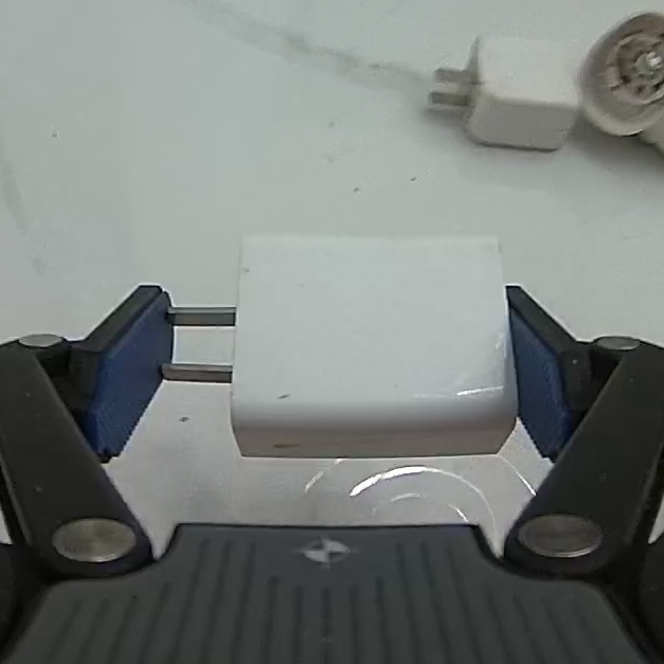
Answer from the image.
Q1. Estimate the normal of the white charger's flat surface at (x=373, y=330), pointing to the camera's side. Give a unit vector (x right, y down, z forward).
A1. (0.00, -0.46, -0.89)

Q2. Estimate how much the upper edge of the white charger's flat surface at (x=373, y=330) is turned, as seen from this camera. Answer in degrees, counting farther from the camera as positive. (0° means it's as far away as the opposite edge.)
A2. 27

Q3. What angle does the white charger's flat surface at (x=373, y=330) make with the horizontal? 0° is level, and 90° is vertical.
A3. 6°

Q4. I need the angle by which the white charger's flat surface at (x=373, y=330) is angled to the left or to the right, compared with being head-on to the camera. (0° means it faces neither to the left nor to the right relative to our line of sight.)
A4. 3° right

